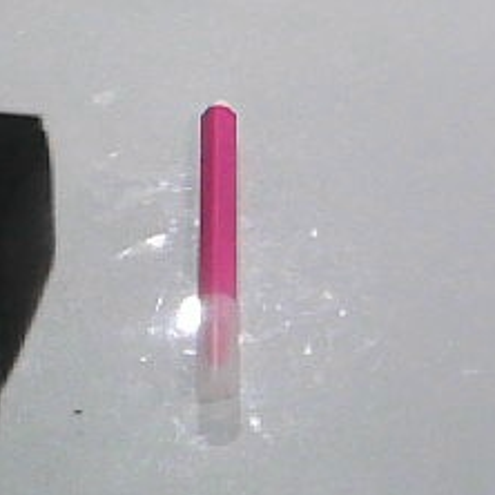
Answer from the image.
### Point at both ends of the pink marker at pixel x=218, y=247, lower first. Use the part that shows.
x=219, y=399 and x=218, y=106

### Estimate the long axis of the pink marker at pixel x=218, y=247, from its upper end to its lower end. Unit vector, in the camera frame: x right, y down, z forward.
x=0.03, y=0.91, z=-0.42

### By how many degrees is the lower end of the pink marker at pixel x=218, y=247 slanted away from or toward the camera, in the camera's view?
Toward the camera by 25 deg.

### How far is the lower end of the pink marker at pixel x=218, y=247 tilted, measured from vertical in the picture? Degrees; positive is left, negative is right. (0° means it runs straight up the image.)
0

